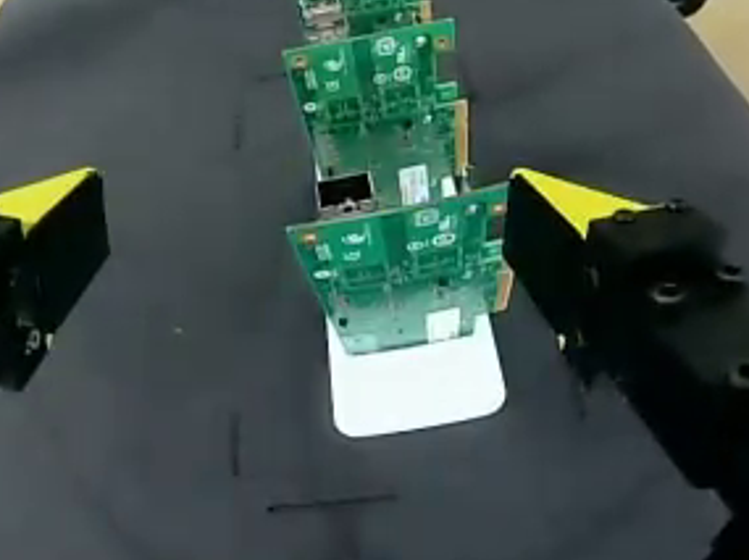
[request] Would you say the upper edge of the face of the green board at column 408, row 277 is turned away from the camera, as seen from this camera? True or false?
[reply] false
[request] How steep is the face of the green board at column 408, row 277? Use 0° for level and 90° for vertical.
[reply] 90 deg
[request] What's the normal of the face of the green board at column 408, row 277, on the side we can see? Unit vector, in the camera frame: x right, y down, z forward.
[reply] (0.12, 0.89, -0.44)
